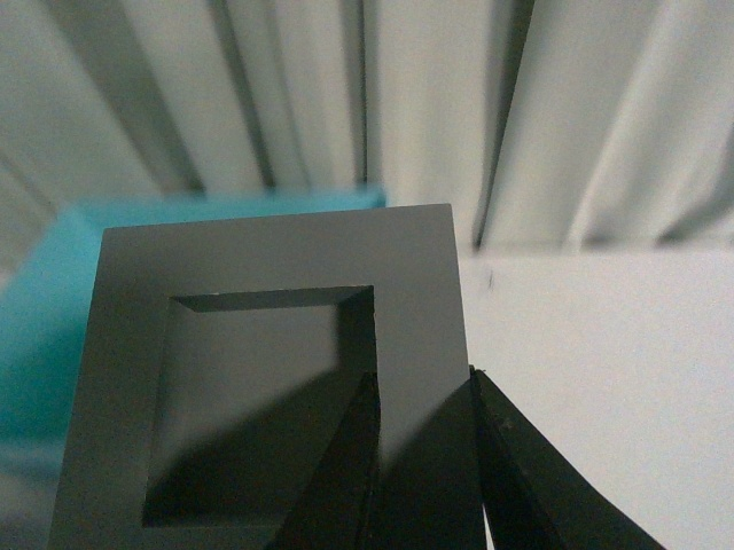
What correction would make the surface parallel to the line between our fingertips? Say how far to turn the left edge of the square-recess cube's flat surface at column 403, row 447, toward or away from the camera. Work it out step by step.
Normal (right, down, forward): (-0.11, -0.36, -0.92)
Line between the fingertips: (1.00, 0.02, 0.00)
Result: turn it 7° toward the camera
